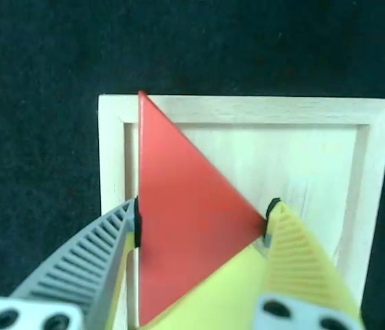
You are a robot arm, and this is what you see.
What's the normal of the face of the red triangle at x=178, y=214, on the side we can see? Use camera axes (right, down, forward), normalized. (0.08, 0.33, -0.94)
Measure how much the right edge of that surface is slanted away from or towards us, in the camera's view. 2 degrees away from us
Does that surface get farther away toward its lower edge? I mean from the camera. yes
